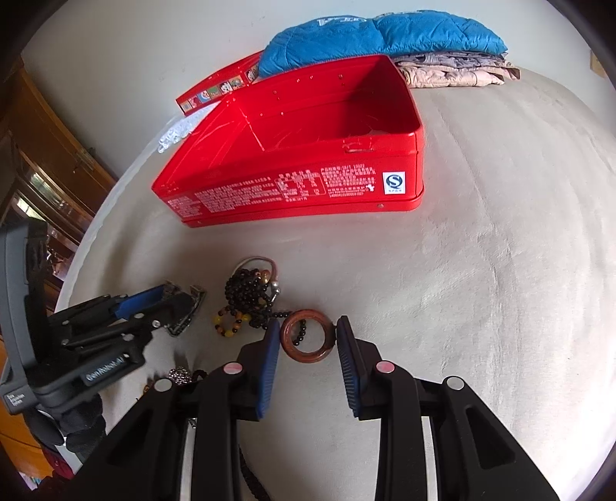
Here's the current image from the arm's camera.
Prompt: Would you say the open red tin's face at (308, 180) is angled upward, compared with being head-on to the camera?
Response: no

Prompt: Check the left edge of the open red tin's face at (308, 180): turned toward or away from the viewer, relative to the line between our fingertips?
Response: away

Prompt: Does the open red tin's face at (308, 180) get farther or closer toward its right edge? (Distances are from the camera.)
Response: closer

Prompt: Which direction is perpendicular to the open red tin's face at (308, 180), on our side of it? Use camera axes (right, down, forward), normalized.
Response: [-0.17, 0.85, -0.50]

